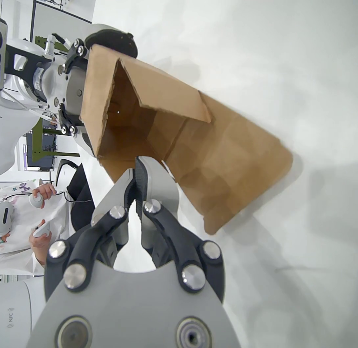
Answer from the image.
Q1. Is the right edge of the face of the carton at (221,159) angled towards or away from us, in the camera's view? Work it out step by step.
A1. Normal (right, down, forward): (-0.68, 0.03, -0.73)
Result: Towards.

